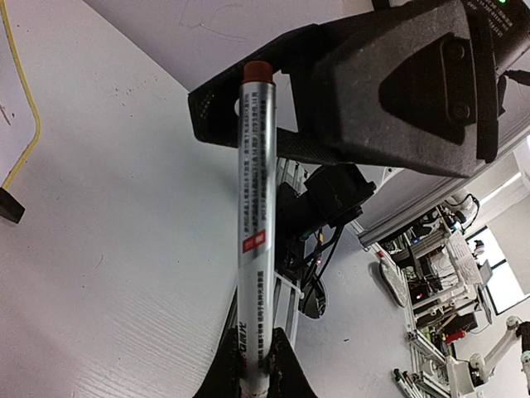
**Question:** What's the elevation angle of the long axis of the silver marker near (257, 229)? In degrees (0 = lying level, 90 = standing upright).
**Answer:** 33 degrees

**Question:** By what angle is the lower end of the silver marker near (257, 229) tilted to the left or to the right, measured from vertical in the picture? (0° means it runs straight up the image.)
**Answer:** 1 degree left

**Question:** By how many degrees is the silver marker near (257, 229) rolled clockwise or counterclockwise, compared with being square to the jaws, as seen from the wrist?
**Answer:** 1 degree CW

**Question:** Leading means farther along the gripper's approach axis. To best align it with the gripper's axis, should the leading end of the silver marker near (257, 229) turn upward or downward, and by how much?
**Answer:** Turn it 64 degrees down

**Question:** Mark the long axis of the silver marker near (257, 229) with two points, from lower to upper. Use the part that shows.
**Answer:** (255, 397) and (259, 61)

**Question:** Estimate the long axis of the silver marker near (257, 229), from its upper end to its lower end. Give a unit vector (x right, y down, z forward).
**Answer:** x=-0.01, y=1.00, z=0.02

